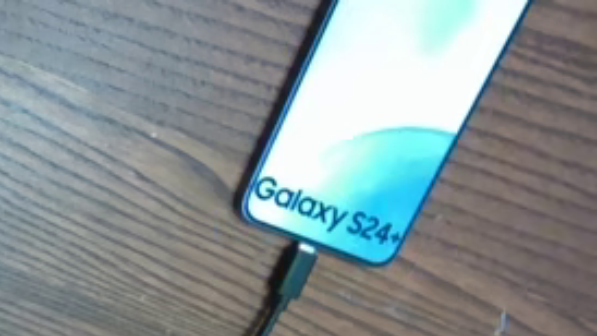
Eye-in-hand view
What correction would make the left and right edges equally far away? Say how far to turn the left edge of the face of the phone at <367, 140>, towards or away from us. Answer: turn it away from us by 37 deg
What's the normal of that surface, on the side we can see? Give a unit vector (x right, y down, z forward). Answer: x=0.54, y=0.07, z=-0.84
